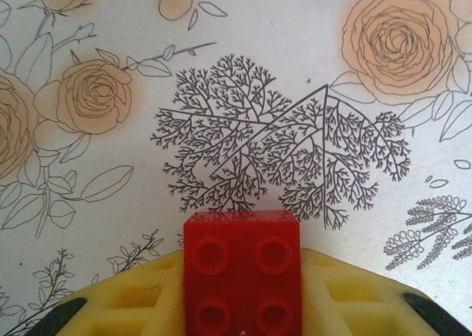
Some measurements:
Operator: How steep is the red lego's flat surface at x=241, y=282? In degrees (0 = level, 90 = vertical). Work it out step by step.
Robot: Normal (right, down, forward): (-0.03, 0.01, -1.00)
Up: (-0.04, 0.00, -1.00)
Result: 1°
